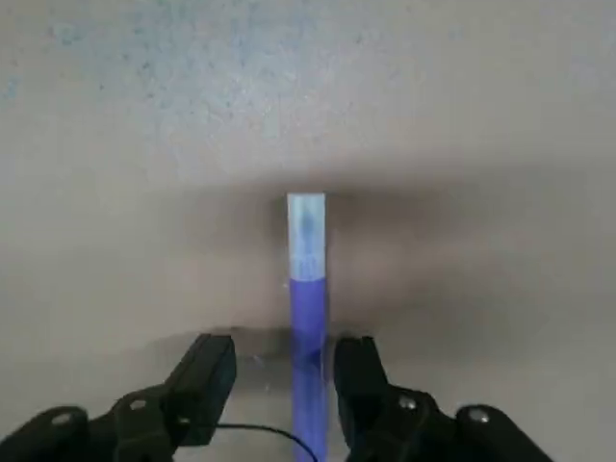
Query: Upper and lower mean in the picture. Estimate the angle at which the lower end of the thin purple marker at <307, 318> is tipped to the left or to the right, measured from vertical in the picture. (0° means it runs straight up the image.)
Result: 1° right
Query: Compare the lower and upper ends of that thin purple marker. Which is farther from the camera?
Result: Lower
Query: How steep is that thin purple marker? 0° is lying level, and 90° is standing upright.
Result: 2°
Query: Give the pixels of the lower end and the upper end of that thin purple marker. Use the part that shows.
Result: <309, 461> and <306, 193>
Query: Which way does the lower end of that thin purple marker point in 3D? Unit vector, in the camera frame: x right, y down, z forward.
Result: [0.01, 0.99, 0.16]
